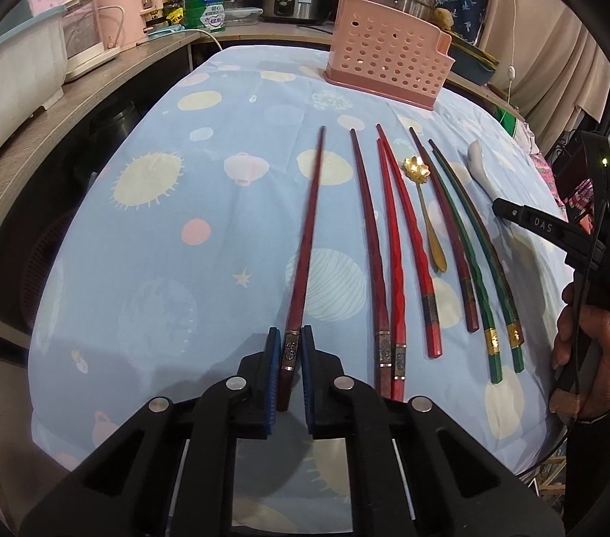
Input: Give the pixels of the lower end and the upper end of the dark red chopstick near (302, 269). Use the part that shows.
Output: (279, 411) and (322, 126)
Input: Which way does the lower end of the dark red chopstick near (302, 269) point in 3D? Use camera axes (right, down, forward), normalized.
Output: (-0.13, 0.86, -0.50)
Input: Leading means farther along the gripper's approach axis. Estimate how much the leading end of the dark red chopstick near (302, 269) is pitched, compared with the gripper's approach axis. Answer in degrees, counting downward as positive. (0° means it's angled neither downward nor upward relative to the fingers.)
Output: -45
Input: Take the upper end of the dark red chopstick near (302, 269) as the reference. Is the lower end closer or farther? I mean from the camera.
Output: Closer
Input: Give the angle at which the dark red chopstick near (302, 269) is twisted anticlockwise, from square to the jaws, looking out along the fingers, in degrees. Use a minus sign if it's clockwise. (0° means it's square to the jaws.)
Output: -13
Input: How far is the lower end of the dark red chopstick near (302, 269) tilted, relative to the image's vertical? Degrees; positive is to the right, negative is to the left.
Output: -9
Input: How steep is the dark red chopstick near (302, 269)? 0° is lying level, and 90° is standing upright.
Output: 2°
